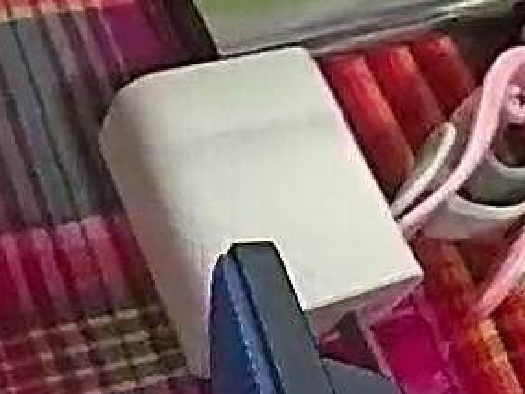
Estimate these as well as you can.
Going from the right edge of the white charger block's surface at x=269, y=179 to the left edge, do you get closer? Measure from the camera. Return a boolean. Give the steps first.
Normal (right, down, forward): x=0.35, y=-0.46, z=-0.81
Result: true

